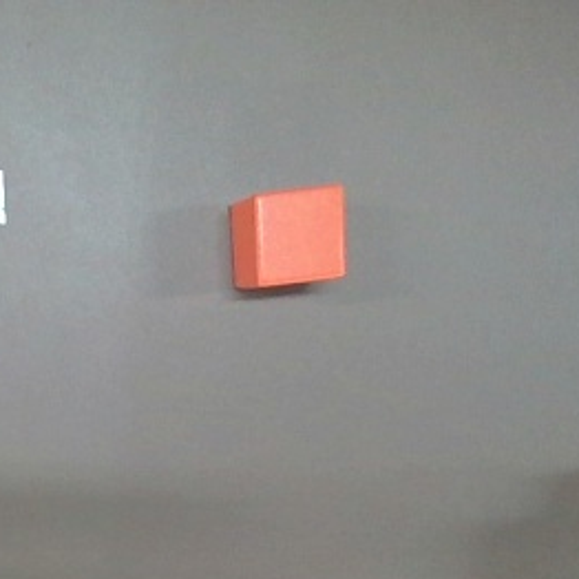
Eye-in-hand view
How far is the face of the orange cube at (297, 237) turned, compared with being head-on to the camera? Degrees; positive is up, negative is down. 4
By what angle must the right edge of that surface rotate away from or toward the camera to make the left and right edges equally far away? turn it 19 deg toward the camera
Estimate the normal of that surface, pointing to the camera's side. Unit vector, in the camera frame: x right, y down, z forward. (0.32, -0.02, -0.95)
